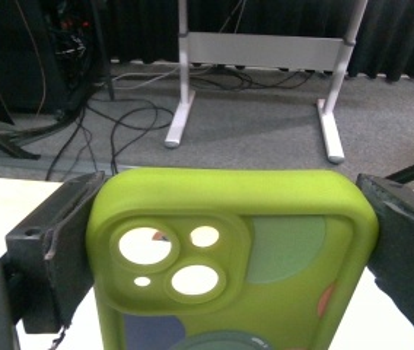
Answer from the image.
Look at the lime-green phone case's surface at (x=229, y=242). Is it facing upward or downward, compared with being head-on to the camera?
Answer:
downward
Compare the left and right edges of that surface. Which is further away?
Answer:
the right edge
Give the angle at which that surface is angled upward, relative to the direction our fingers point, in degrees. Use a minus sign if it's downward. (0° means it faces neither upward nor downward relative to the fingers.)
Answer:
-7
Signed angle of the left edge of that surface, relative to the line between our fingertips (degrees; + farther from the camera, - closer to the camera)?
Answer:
-4
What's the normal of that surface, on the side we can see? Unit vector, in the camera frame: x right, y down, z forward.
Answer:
(0.10, 0.42, -0.90)
